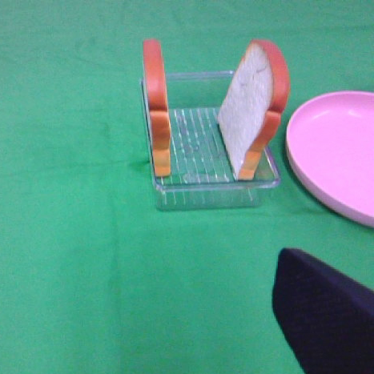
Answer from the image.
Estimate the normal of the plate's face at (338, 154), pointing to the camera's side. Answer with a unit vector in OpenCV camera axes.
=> (0.21, -0.57, -0.80)
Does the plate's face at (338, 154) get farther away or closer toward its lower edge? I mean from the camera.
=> Closer
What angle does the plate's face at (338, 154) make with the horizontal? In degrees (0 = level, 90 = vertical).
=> 6°
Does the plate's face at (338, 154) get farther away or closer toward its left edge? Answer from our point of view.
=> Closer
